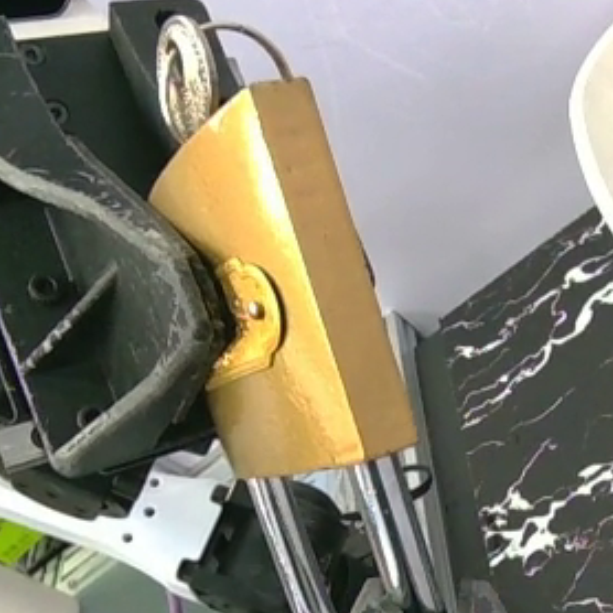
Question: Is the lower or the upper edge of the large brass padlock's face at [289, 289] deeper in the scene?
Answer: Lower.

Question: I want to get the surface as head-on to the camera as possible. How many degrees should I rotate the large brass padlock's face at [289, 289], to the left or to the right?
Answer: Turn it right by 63 degrees.

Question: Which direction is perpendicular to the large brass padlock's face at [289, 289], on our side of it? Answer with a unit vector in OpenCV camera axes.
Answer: [-0.86, 0.24, -0.46]

